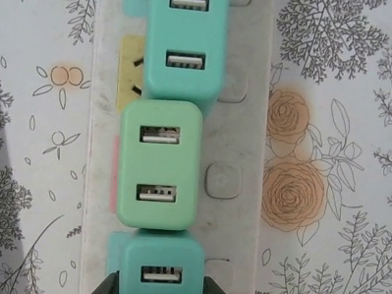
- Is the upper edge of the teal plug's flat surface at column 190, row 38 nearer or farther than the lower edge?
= Farther
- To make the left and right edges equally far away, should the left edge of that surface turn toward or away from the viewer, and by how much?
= Turn it 2 degrees away from the viewer
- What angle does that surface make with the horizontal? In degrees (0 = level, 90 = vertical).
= 4 degrees
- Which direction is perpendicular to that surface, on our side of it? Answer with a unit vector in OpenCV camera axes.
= [0.06, -0.16, -0.99]
